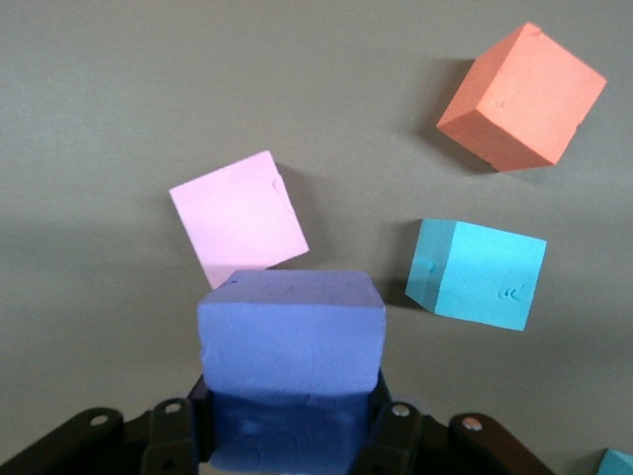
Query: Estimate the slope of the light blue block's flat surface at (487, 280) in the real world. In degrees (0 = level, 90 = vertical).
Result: 0°
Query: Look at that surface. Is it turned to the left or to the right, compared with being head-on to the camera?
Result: Right
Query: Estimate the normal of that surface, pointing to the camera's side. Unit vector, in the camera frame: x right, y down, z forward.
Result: (0.08, 0.08, -0.99)
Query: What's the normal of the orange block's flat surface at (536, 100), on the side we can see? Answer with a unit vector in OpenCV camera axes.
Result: (0.08, 0.10, -0.99)
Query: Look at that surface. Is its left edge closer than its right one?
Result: Yes
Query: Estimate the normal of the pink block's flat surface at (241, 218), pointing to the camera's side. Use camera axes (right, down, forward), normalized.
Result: (0.08, 0.08, -0.99)
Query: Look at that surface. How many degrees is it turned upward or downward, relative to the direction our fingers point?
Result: 0°
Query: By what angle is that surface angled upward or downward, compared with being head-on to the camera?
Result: Down by 2°
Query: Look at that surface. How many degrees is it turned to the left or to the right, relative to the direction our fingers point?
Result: Right by 5°
